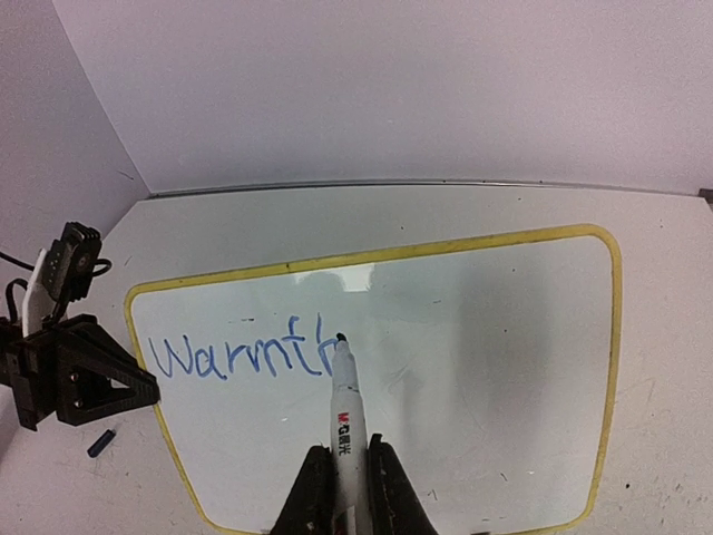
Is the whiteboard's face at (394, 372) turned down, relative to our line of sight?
Yes.
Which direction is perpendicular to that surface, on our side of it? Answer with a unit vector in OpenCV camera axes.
[-0.17, 0.17, -0.97]
